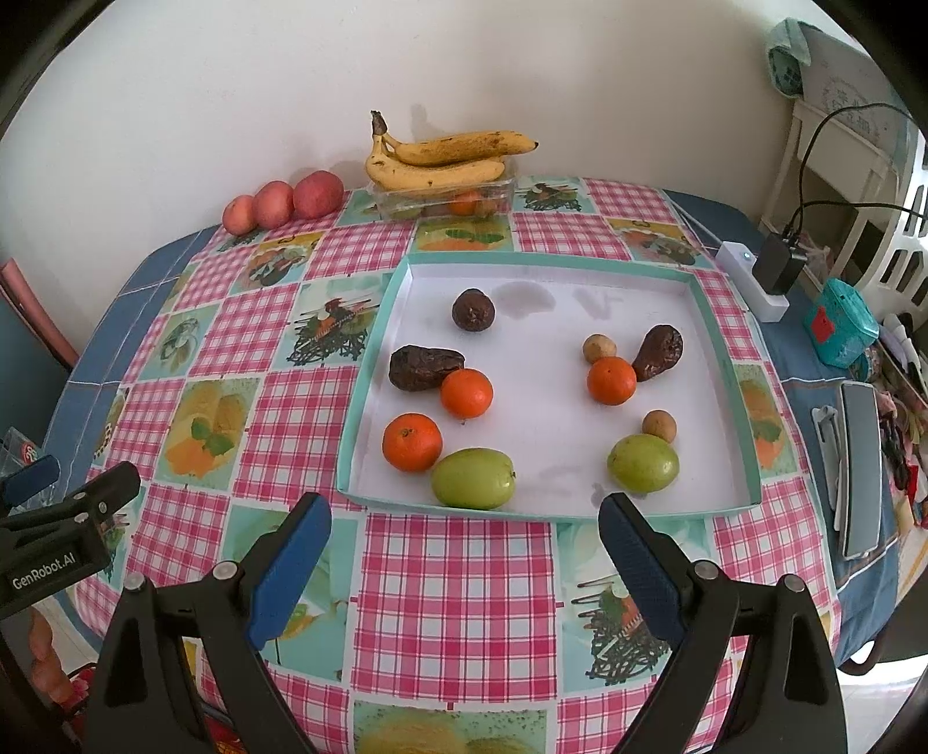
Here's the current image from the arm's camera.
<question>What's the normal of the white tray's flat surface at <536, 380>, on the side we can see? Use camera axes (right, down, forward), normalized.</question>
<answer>x=-0.08, y=-0.56, z=-0.83</answer>
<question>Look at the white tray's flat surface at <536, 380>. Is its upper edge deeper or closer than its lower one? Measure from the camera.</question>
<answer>Deeper.</answer>
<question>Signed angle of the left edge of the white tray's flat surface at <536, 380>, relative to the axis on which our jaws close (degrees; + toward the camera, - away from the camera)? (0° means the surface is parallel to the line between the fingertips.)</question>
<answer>-5</answer>
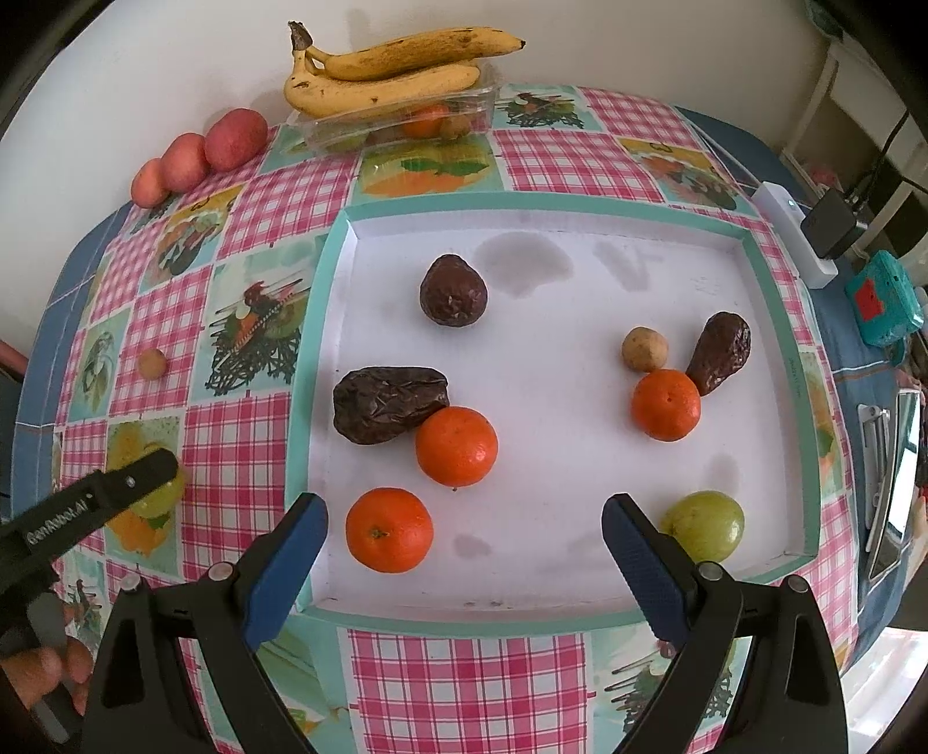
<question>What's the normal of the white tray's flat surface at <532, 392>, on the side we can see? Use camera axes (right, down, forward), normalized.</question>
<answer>x=-0.05, y=-0.33, z=-0.94</answer>
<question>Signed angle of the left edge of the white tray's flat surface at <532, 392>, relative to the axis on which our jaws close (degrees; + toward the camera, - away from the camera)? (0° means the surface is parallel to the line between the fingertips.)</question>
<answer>-3</answer>
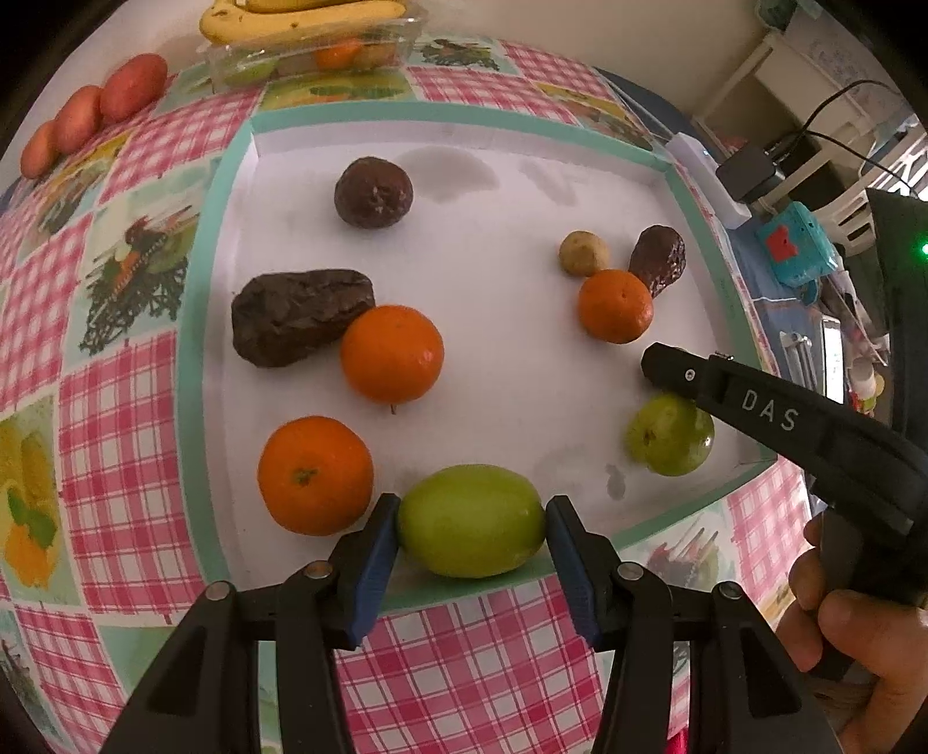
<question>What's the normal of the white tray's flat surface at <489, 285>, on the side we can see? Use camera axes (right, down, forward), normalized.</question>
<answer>x=0.25, y=-0.27, z=-0.93</answer>
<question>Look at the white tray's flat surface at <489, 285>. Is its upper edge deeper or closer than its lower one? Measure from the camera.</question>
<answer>Deeper.</answer>
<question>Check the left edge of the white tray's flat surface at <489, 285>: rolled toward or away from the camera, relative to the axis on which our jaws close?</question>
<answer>Toward.</answer>
